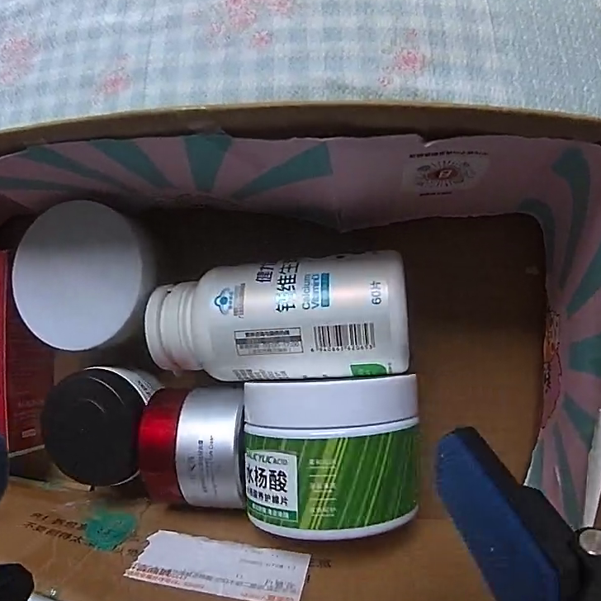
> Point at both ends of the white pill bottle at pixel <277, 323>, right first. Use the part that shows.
<408, 309> and <145, 335>
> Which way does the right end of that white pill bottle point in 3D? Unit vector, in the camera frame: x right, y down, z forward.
[0.96, -0.11, -0.25]
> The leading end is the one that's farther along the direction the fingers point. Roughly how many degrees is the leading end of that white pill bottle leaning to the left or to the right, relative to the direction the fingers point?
to the left by 69°
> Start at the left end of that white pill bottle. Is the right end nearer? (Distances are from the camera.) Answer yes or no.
yes
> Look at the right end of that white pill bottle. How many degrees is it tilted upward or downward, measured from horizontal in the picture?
upward by 6°
